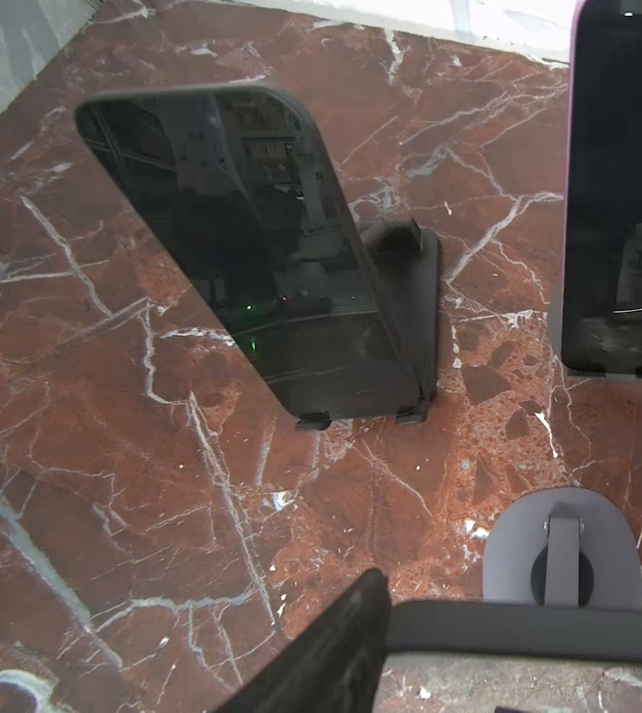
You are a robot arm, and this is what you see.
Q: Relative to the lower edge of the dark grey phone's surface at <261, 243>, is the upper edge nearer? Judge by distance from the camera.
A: yes
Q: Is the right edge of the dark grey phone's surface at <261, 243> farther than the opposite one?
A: no
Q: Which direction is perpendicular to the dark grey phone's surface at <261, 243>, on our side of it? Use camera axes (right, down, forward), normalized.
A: x=-0.32, y=0.69, z=-0.65
